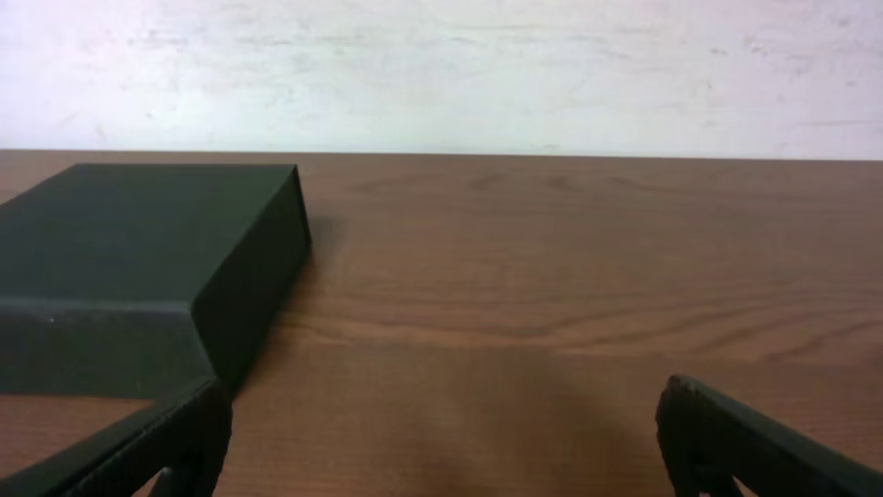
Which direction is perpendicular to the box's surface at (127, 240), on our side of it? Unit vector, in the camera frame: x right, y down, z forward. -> [-0.01, -0.82, -0.57]
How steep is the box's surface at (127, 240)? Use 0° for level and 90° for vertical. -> 1°
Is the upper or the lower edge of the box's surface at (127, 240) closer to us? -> lower
